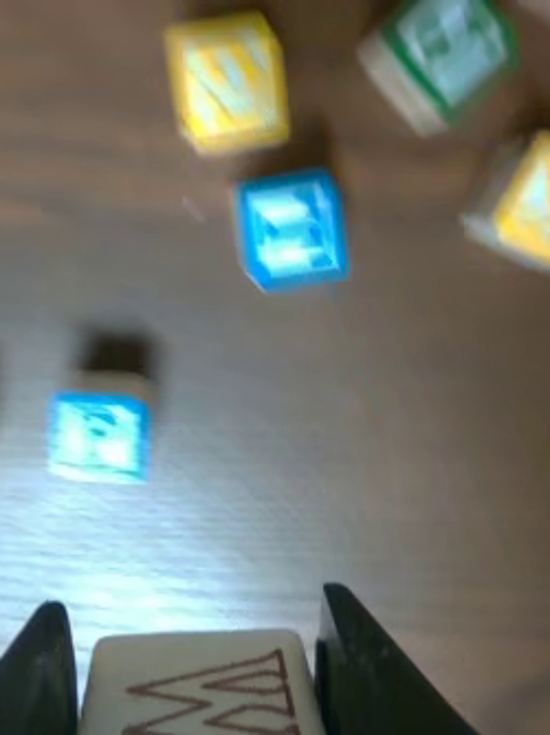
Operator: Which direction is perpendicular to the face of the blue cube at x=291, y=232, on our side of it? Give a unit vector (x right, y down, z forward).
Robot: (0.12, 0.23, -0.97)
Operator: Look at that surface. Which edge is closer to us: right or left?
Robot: The left edge.
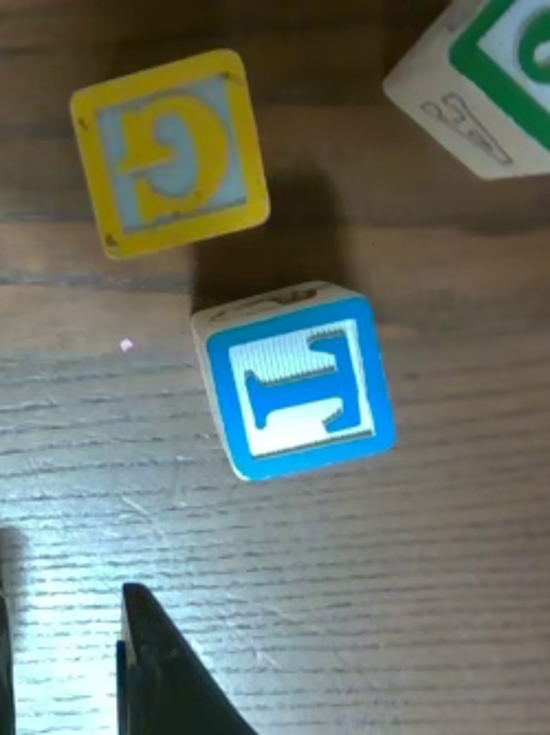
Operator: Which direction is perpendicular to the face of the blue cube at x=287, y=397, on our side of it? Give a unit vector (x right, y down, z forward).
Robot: (0.19, 0.18, -0.96)
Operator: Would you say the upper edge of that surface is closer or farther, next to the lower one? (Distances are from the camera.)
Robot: Closer.
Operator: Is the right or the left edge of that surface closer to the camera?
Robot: The left edge.
